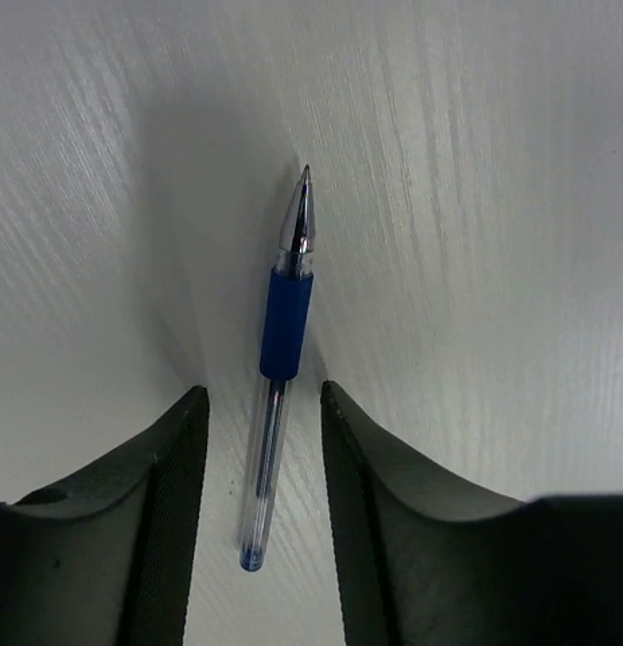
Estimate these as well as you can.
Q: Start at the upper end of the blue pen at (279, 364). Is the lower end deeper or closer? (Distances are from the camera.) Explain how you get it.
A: Ends: lower (245, 570); upper (310, 166)
Axis, upper to lower (right, down, forward): (-0.16, 0.83, 0.53)
Result: Deeper
